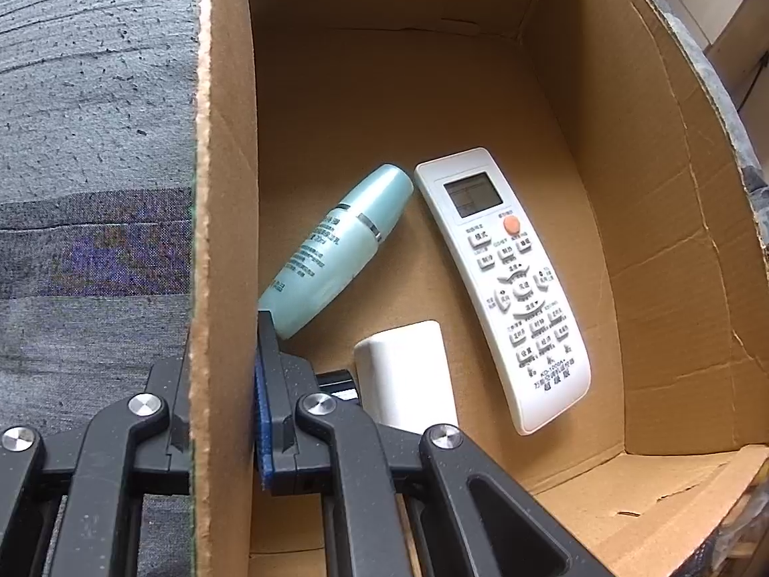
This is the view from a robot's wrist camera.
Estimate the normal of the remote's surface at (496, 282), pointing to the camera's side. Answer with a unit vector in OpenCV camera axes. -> [0.21, -0.31, -0.93]
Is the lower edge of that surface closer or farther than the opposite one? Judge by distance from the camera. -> closer
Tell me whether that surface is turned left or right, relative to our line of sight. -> right
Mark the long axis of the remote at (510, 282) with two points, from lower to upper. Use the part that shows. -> (555, 424) and (445, 148)
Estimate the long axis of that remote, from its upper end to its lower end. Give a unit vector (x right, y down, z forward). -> [0.33, 0.91, -0.23]
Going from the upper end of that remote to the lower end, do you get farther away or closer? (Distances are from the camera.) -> closer
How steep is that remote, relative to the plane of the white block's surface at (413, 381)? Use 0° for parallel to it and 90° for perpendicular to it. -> 2°
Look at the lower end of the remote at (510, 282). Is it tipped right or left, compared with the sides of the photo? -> right
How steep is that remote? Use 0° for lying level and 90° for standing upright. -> 6°
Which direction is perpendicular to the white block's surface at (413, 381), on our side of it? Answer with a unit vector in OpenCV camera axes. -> [0.30, -0.30, -0.91]
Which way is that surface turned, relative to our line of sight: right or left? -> right
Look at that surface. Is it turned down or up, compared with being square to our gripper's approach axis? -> up
